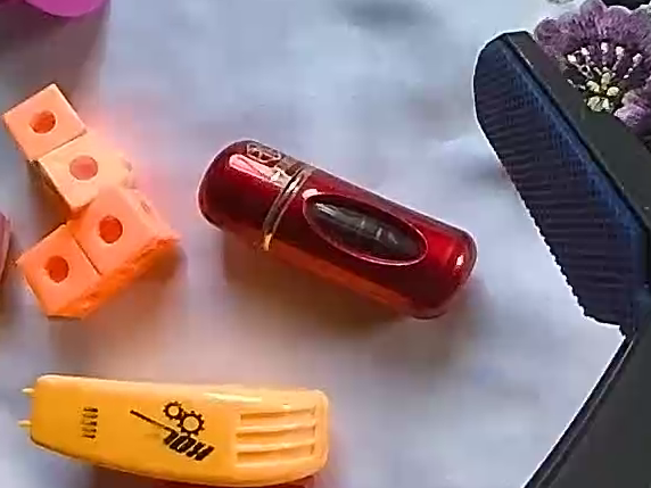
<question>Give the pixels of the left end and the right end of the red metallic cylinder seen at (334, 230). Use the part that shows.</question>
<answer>(209, 165) and (462, 287)</answer>
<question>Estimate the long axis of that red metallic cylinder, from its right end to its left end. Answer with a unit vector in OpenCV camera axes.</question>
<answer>x=-0.87, y=-0.47, z=0.13</answer>
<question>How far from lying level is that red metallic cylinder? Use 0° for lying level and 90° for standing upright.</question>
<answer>0°.</answer>
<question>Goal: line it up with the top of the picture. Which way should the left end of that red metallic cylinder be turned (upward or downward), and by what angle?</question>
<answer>Turn it 26° downward.</answer>
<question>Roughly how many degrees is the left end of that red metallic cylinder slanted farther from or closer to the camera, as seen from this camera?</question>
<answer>8° farther from the camera.</answer>
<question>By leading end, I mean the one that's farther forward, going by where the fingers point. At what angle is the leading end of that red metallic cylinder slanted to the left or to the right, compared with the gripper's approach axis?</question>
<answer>53° to the left.</answer>
